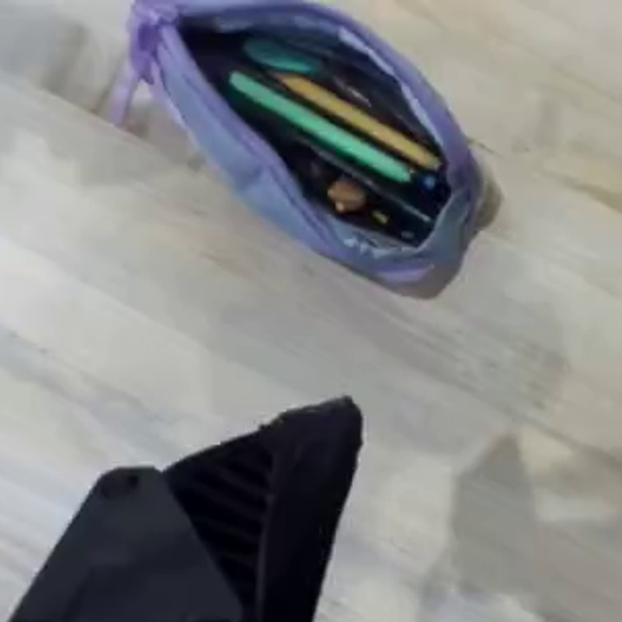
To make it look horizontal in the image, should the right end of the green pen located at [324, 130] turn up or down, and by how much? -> Turn it up by 30°.
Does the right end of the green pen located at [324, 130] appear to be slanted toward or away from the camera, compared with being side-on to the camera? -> Toward.
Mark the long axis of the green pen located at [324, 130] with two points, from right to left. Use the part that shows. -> [411, 179] and [230, 76]
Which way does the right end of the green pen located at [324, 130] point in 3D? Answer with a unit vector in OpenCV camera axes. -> (0.83, 0.49, -0.27)
